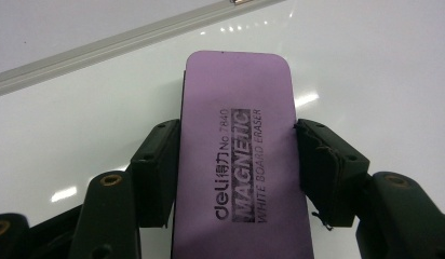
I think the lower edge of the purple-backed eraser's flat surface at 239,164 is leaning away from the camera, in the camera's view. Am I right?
no

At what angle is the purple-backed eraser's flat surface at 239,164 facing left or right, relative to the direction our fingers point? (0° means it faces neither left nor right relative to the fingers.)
2 degrees right

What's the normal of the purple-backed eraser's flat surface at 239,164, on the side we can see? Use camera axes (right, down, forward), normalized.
x=0.06, y=-0.39, z=-0.92

